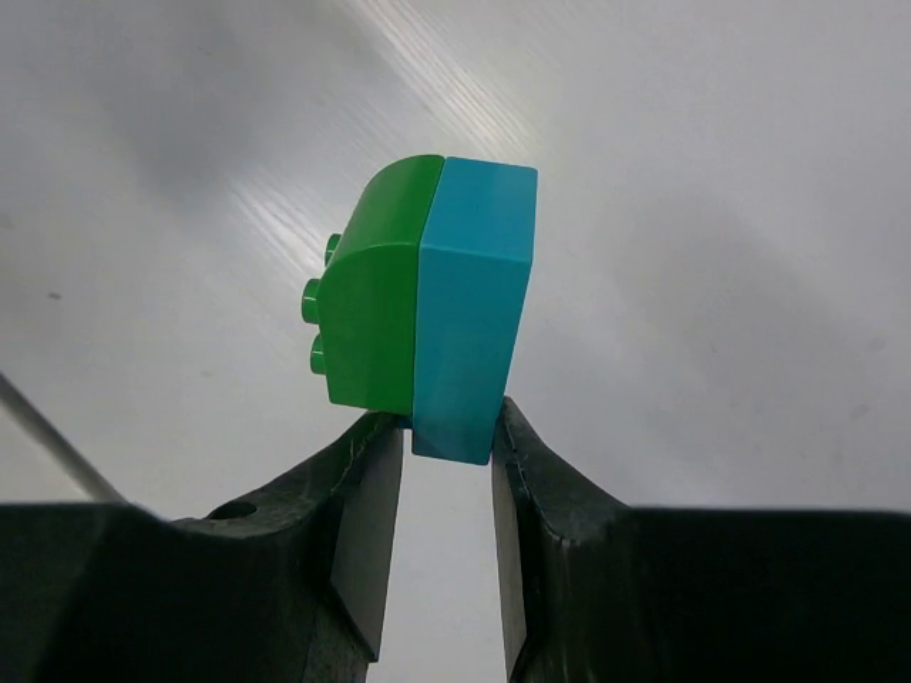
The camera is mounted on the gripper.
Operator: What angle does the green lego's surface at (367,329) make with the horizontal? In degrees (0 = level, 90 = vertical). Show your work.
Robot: Normal (right, down, forward): x=-0.16, y=0.70, z=-0.69
Up: x=-0.16, y=0.15, z=-0.98
Result: 36°
